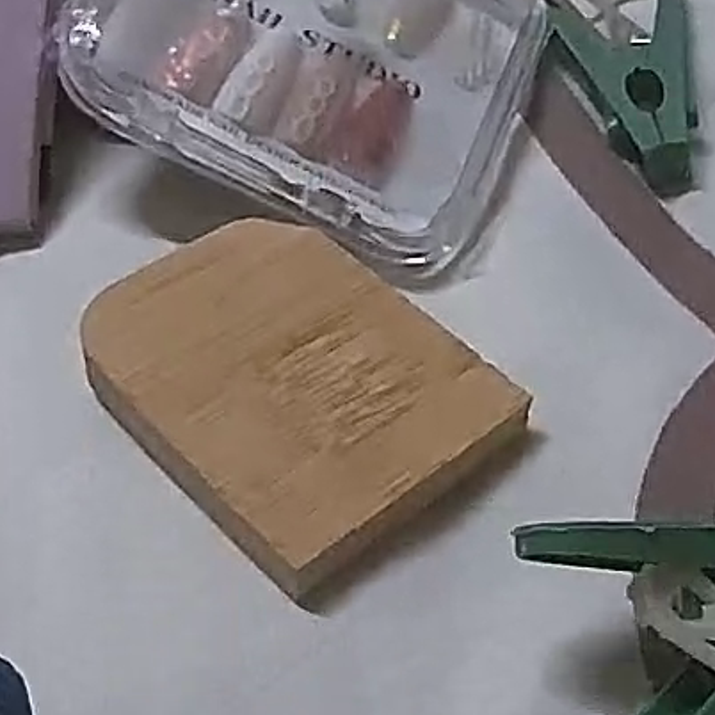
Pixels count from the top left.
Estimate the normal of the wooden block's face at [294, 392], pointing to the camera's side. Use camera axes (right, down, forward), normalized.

[0.02, -0.67, -0.75]

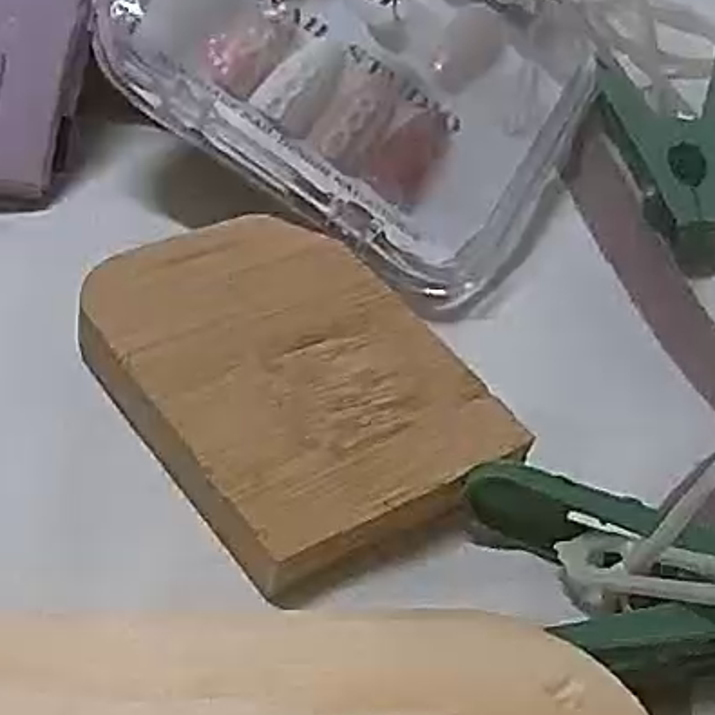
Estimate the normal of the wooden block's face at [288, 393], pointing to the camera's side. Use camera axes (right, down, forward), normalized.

[0.16, -0.69, -0.70]

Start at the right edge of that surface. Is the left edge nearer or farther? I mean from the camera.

Nearer.

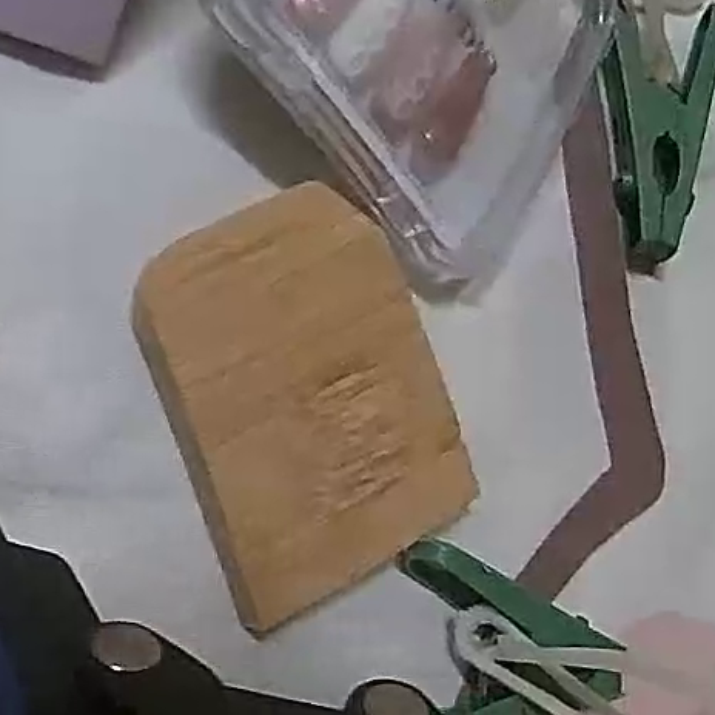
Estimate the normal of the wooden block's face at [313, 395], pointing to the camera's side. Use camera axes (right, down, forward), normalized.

[0.48, -0.13, -0.87]

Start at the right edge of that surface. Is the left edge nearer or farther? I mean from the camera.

Nearer.

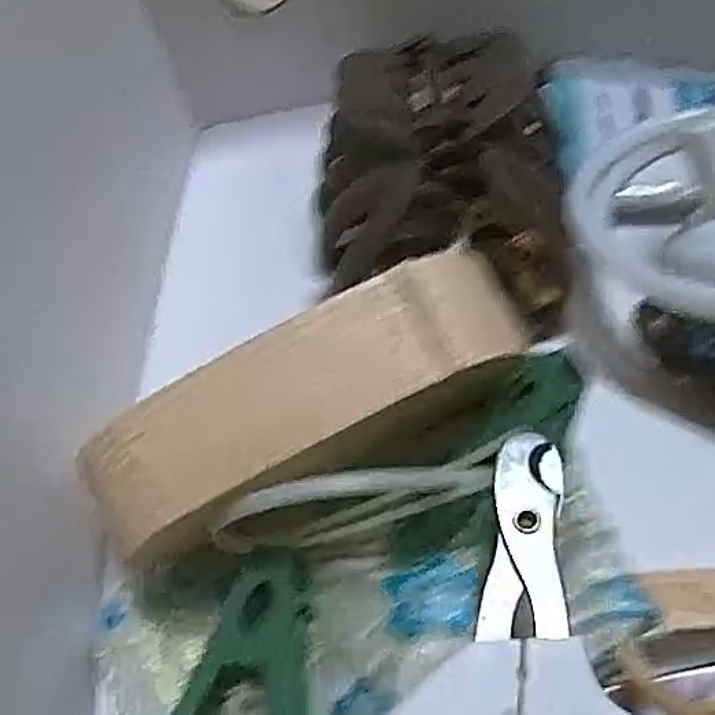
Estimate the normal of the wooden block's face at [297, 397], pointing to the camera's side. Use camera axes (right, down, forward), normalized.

[-0.04, -0.31, -0.95]

